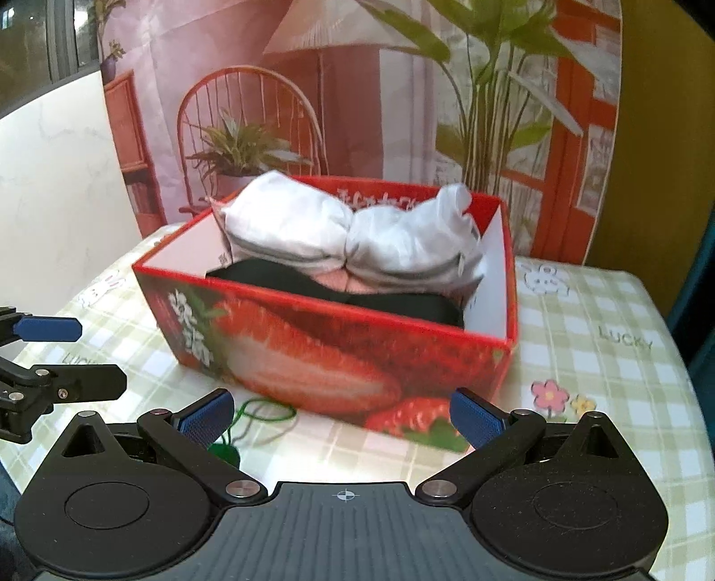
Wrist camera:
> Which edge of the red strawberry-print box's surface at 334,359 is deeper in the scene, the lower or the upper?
Lower
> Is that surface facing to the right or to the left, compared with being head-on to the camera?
Left
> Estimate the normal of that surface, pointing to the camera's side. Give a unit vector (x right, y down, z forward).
x=-0.35, y=0.57, z=-0.75
